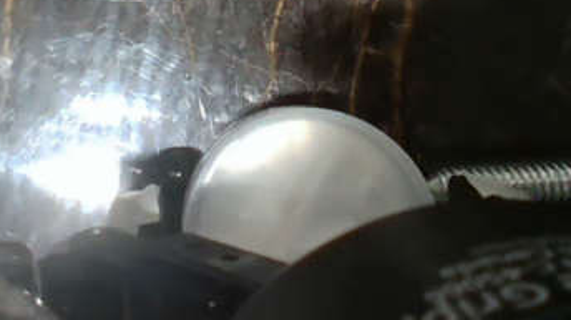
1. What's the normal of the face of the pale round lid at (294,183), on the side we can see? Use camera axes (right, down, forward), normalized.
x=0.05, y=0.16, z=-0.99
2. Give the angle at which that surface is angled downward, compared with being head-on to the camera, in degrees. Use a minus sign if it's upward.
11
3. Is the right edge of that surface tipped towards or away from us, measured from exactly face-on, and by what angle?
away by 4 degrees
